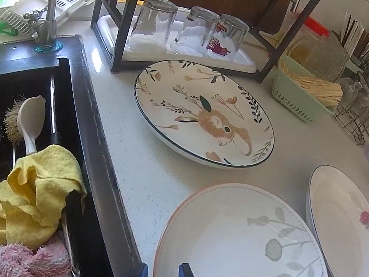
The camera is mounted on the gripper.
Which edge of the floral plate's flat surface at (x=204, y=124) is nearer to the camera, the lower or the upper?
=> Lower.
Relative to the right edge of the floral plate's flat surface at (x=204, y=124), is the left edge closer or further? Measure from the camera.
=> Closer.
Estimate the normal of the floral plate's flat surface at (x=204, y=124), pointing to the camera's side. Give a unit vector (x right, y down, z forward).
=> (0.37, -0.63, -0.68)
